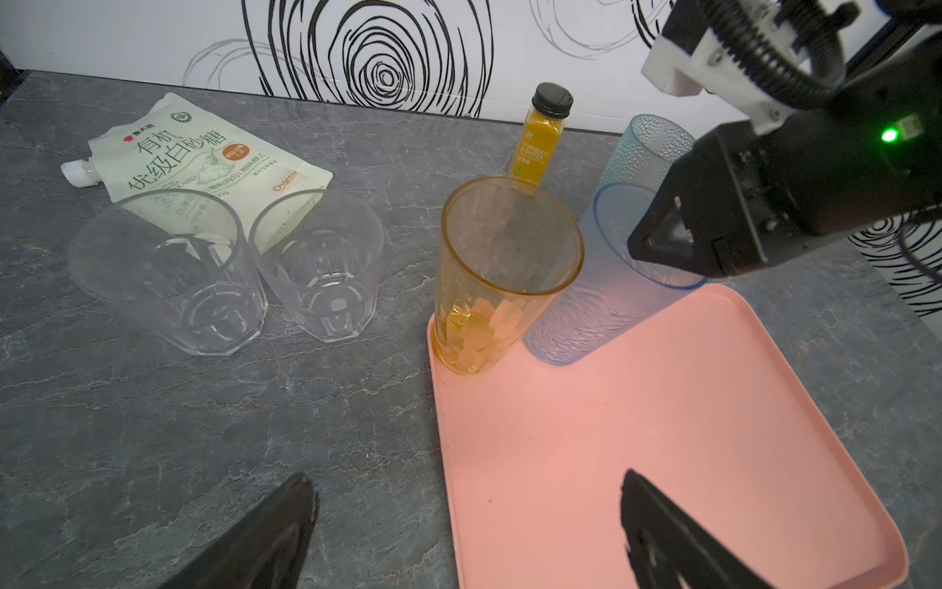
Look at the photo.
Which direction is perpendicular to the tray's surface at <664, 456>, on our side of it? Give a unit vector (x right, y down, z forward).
x=0.20, y=-0.54, z=-0.82
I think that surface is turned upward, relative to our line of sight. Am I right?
Yes.
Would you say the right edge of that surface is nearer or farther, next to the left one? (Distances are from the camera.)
Farther.
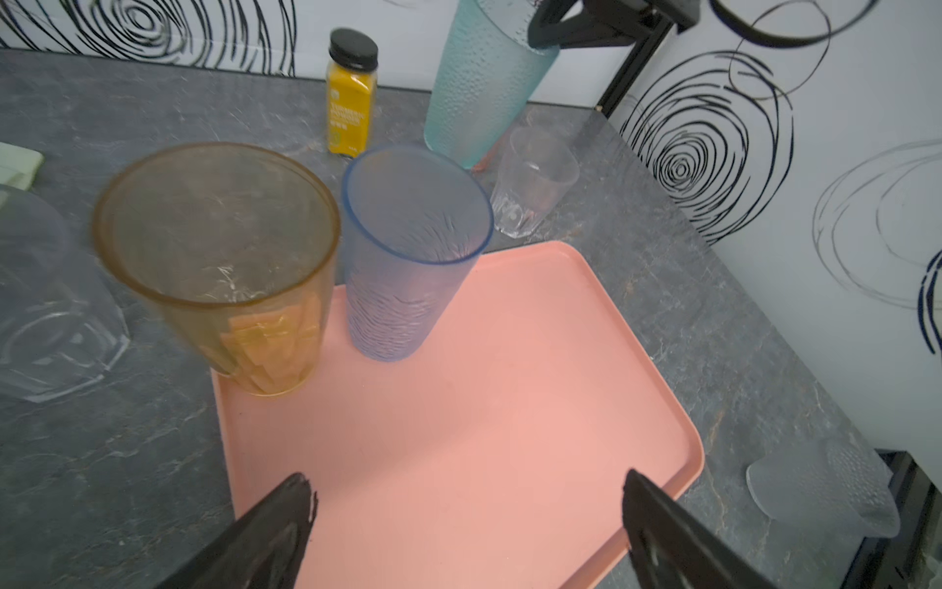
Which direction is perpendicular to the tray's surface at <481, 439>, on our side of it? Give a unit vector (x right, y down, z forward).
x=0.34, y=-0.52, z=-0.78
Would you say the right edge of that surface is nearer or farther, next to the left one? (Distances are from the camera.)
Farther.
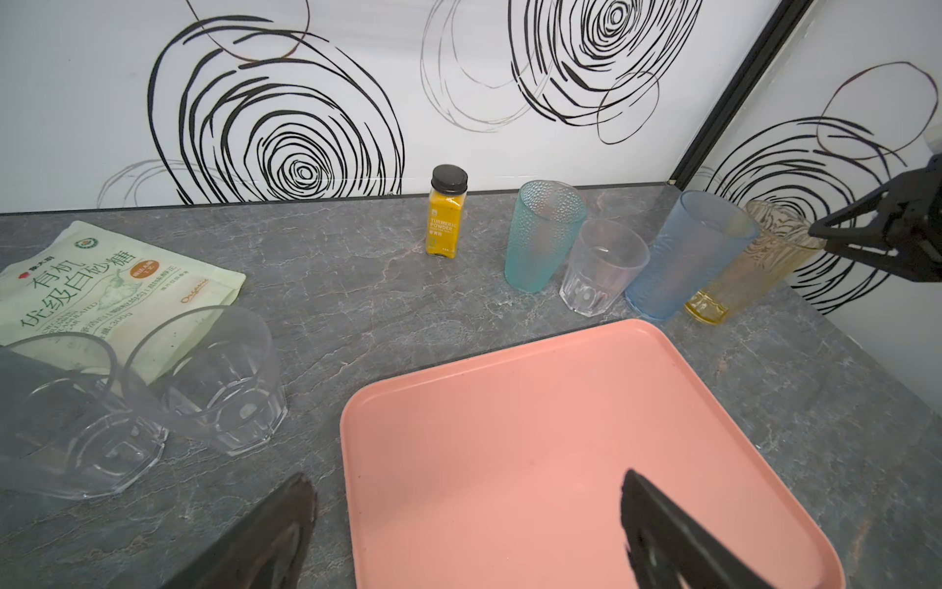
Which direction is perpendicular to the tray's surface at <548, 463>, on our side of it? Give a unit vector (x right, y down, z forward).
x=0.16, y=-0.66, z=-0.73
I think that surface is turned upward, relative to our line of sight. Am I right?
Yes.
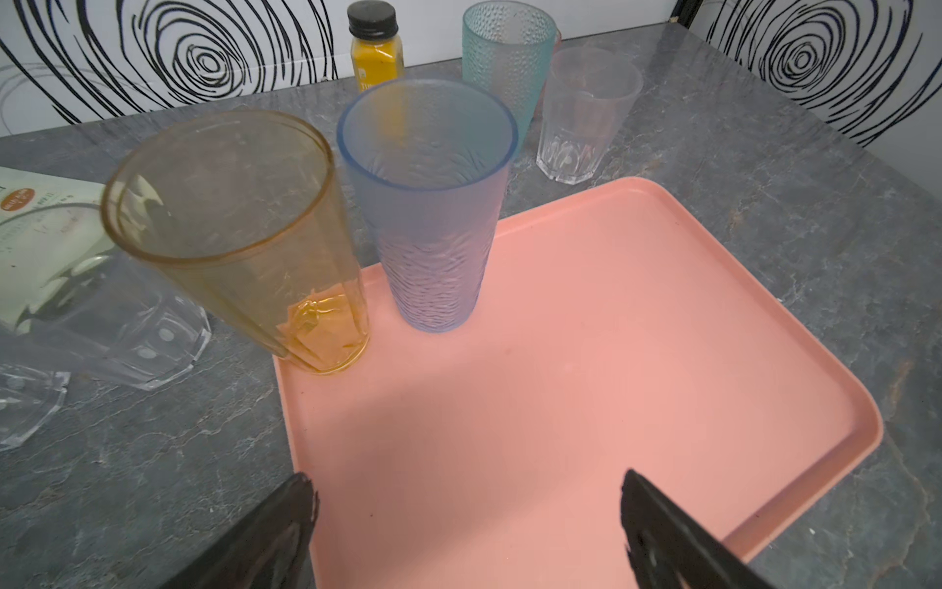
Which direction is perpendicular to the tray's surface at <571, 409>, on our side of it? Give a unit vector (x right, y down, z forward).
x=0.06, y=-0.53, z=-0.85
